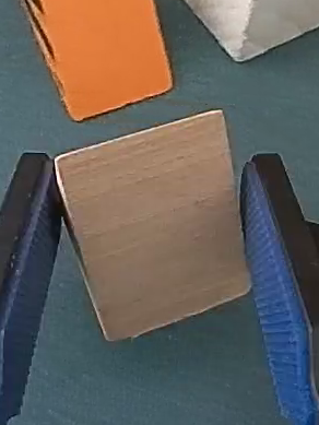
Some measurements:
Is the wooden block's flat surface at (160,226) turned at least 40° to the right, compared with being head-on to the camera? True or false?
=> false
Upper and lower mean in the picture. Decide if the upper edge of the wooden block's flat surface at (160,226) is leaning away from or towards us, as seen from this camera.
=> towards us
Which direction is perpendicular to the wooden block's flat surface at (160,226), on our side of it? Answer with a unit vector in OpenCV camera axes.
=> x=0.26, y=0.44, z=-0.86
